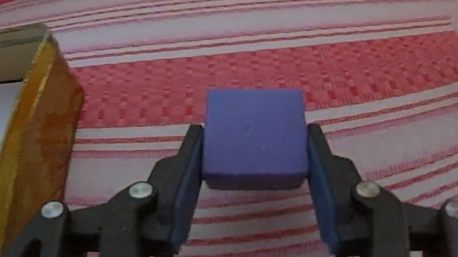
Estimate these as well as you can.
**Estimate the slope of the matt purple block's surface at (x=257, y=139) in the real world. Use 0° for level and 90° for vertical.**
5°

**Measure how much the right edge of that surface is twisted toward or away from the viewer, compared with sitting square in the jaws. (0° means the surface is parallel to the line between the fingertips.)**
Toward by 1°

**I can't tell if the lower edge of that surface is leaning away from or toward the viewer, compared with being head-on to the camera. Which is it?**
Toward

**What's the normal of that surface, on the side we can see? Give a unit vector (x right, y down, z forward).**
(-0.07, -0.45, -0.89)

